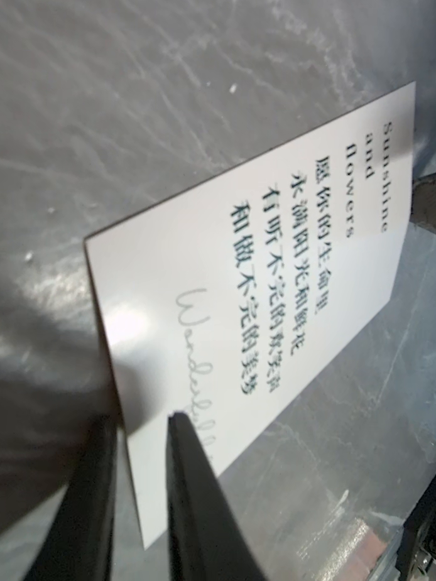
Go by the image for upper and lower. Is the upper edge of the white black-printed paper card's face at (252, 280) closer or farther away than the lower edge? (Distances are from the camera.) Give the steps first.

Normal (right, down, forward): x=0.72, y=0.38, z=-0.58
Result: closer

